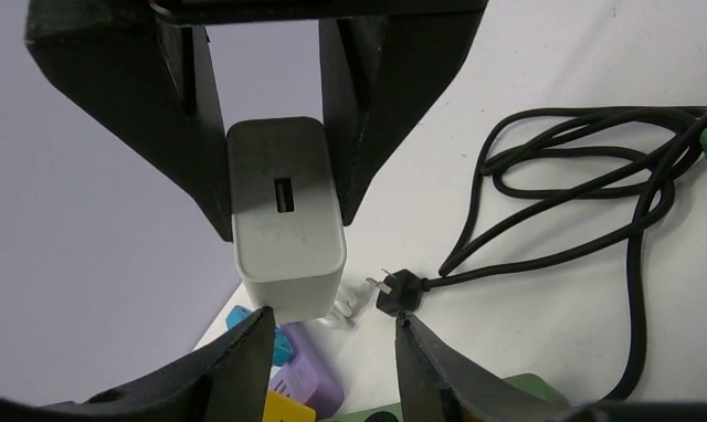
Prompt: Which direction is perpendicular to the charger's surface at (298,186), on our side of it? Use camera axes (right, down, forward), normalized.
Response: x=0.10, y=-0.49, z=-0.86

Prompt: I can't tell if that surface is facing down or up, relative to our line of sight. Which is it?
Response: up

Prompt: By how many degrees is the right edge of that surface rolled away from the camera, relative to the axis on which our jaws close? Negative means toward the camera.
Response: 6

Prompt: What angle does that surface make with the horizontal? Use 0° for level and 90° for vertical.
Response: 53 degrees

